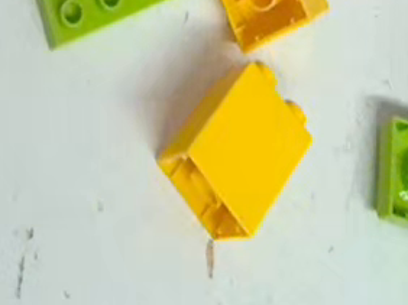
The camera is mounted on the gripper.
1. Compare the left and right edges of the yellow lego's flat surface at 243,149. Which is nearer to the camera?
left
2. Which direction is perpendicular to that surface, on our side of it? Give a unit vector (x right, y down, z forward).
(0.39, -0.07, -0.92)
